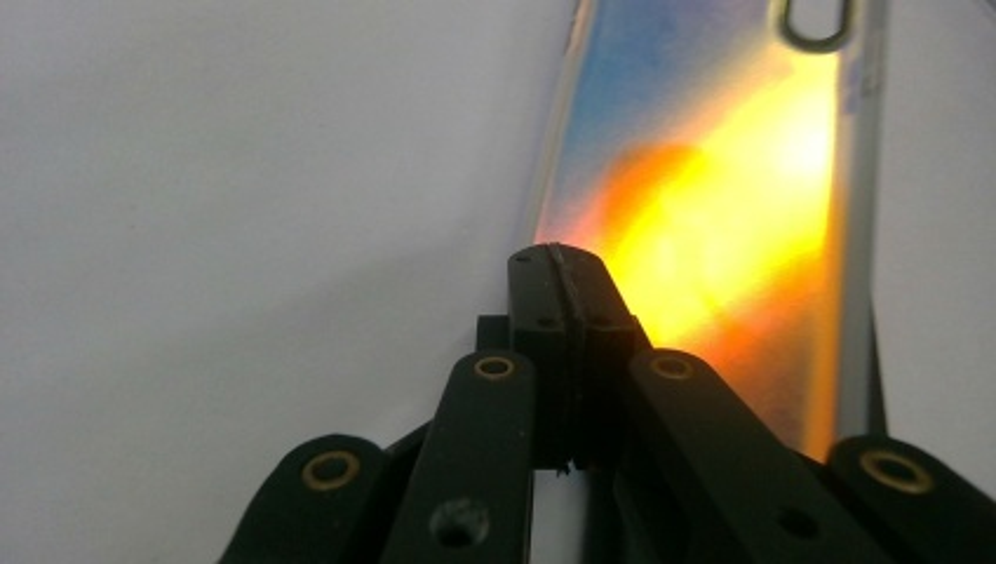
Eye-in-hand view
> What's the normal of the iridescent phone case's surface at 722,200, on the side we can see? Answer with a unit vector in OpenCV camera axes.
x=0.22, y=-0.26, z=-0.94
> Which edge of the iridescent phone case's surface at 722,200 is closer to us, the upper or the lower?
The lower edge.
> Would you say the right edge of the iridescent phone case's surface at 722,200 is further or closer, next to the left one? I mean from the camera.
Further.
